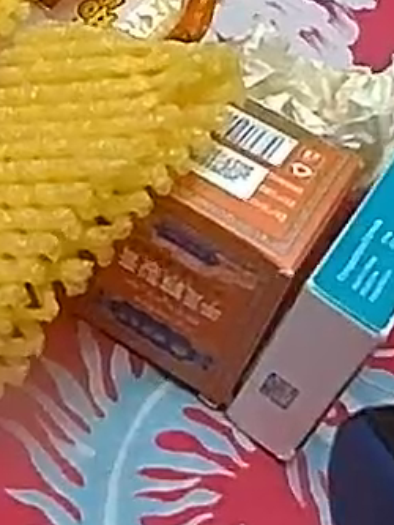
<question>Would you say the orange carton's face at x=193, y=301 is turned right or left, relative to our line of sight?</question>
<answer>left</answer>
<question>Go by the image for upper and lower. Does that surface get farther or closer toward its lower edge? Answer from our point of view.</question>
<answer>farther</answer>
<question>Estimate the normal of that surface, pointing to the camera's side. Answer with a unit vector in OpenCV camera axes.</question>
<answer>x=-0.40, y=0.57, z=-0.71</answer>
